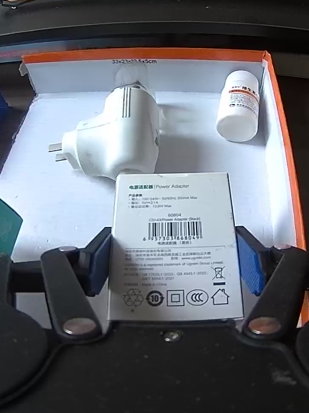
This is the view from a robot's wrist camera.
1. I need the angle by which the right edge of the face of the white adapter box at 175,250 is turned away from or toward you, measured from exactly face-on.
toward by 1 degree
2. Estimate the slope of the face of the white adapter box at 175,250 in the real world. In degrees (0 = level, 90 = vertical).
2 degrees
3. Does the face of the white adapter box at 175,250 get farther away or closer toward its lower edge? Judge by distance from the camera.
closer
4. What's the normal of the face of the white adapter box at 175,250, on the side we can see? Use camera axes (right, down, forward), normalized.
(-0.07, -0.49, -0.87)
